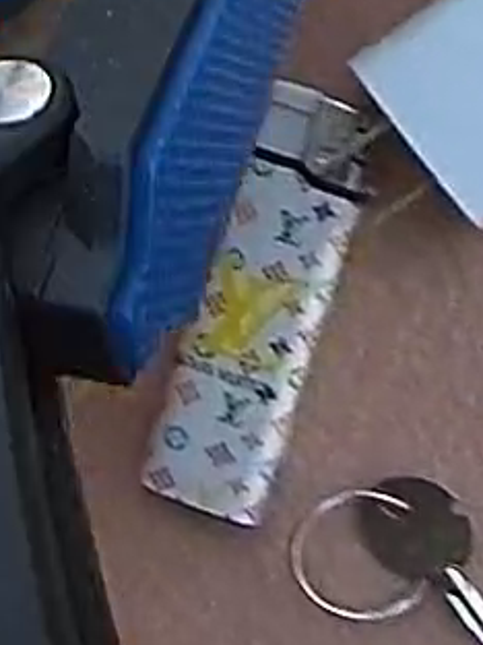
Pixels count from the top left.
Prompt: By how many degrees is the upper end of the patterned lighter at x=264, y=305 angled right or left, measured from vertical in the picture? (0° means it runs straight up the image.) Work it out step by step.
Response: Ends: upper x=332, y=96; lower x=198, y=511
Result: Right by 18°.

